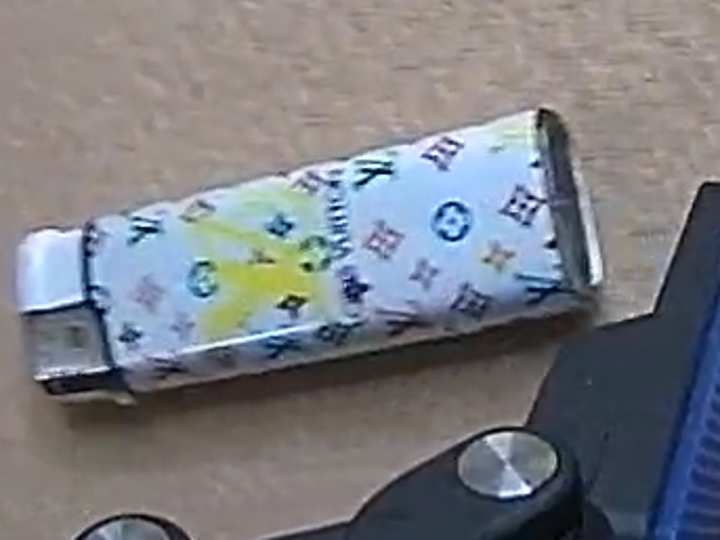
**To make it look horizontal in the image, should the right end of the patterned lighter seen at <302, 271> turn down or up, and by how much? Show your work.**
Ends: right <586, 201>; left <21, 332>
Result: turn it down by 13°

